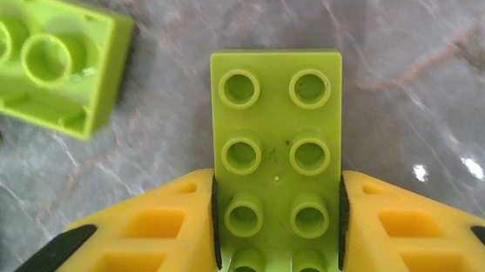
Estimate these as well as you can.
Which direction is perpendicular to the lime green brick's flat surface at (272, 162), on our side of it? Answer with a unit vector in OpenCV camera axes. x=-0.14, y=0.32, z=-0.94
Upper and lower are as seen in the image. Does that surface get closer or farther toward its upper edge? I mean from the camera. Closer
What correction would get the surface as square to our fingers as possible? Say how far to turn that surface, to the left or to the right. Turn it 1° right
